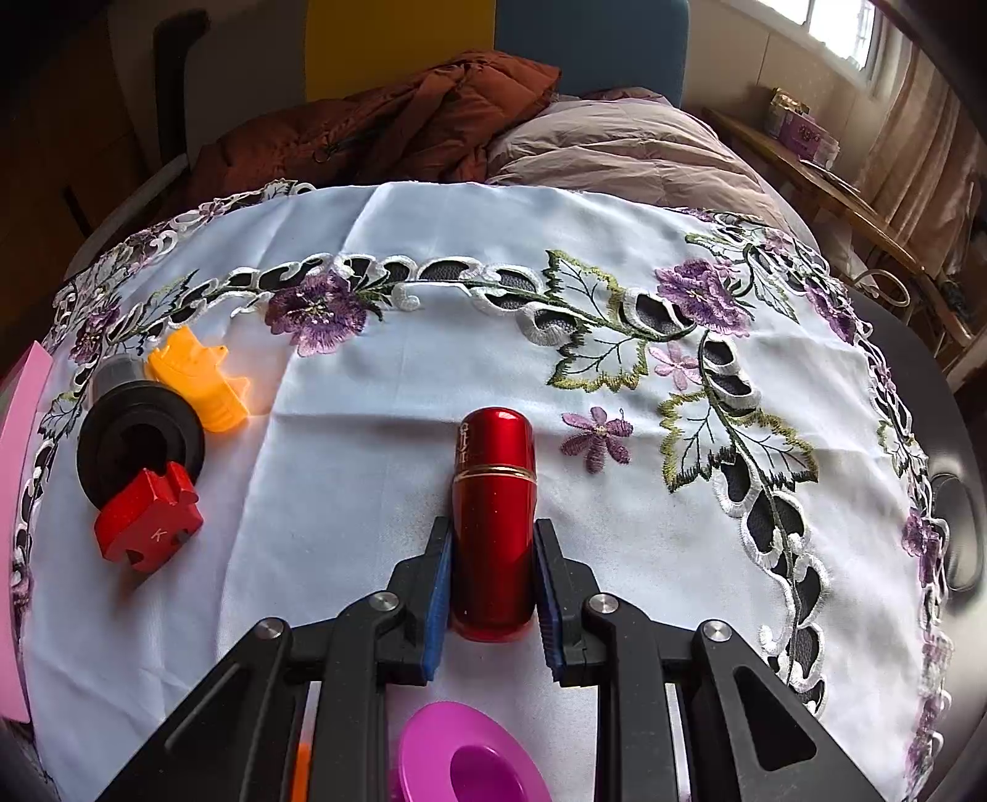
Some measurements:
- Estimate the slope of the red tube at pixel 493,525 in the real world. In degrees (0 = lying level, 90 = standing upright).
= 7 degrees
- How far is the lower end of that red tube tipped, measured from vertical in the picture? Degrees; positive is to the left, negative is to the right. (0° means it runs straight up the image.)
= -2
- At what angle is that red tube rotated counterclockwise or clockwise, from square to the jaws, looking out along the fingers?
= CCW by 3 degrees
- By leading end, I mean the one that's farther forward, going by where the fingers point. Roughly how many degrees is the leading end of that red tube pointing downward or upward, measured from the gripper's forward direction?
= Up by 55 degrees
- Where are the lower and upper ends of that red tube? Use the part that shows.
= 498,641 and 488,407
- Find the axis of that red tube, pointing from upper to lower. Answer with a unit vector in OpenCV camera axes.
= (0.04, 0.90, -0.42)
